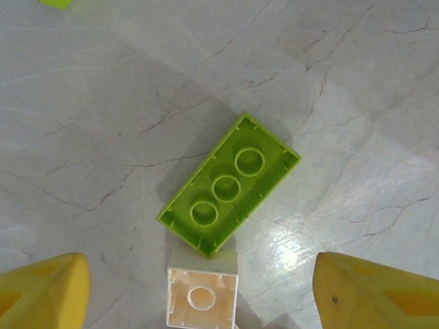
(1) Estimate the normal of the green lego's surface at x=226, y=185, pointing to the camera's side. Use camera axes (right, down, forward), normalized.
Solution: x=-0.04, y=0.30, z=-0.95
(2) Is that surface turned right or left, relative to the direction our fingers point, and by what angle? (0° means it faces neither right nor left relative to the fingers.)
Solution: 6 degrees left.
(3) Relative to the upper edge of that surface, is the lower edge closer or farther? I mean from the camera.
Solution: Farther.
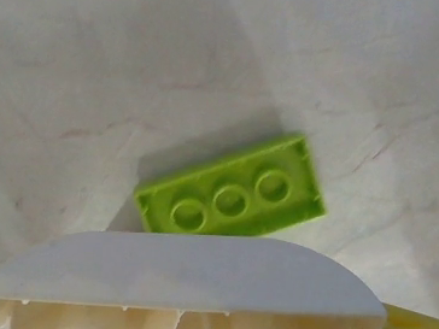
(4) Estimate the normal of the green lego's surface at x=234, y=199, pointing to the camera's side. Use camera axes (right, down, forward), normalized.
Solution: x=0.13, y=0.29, z=-0.95
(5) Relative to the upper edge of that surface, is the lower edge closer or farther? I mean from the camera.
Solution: Farther.
